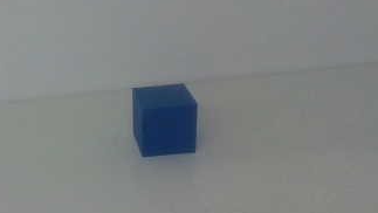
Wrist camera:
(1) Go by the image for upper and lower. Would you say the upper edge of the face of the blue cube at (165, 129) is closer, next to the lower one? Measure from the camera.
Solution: yes
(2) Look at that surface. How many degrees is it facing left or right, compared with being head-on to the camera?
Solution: right by 12 degrees
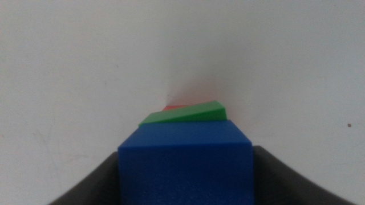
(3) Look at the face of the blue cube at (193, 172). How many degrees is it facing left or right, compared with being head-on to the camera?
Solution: right by 5 degrees
